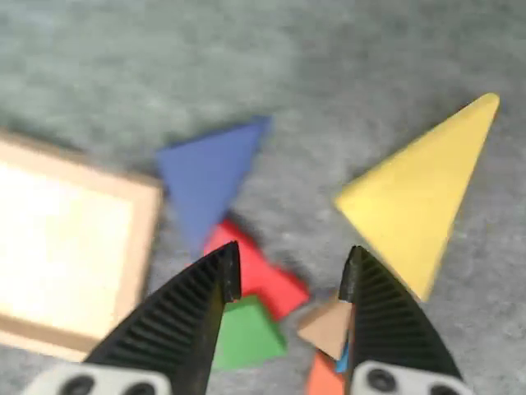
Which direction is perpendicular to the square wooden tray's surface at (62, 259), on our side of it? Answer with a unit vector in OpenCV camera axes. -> x=-0.03, y=0.47, z=-0.88
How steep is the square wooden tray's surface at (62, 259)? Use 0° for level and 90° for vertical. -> 1 deg
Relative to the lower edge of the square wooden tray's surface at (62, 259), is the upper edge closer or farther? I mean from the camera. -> closer
